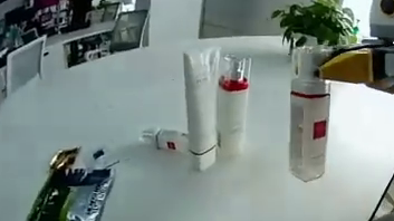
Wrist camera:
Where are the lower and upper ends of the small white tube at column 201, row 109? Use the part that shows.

column 205, row 170 and column 200, row 48

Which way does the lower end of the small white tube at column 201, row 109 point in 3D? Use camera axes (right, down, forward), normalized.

(0.06, 0.89, 0.46)

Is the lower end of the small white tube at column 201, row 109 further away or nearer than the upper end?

further away

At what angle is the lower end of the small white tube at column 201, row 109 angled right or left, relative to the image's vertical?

right by 2 degrees

